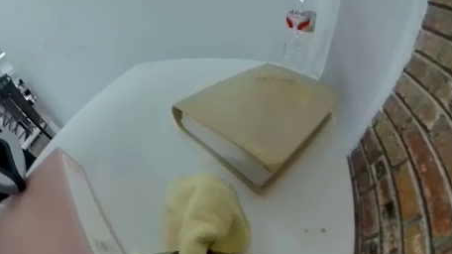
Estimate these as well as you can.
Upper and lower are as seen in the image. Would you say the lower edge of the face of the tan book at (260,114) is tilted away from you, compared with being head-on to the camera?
No.
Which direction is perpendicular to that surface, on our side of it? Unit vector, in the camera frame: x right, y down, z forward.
x=-0.03, y=-0.78, z=-0.62
